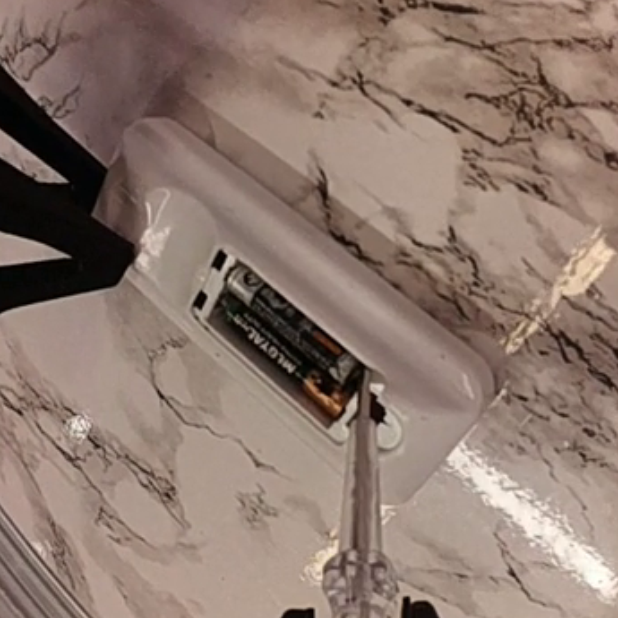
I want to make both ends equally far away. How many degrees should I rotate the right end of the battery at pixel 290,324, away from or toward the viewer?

turn it away from the viewer by 13°

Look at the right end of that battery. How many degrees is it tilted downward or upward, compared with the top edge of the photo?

down by 40°

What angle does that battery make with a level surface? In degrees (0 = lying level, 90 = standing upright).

5°

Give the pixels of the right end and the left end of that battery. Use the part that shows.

352,375 and 229,273

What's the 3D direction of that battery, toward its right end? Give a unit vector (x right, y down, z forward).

x=0.75, y=0.62, z=-0.21

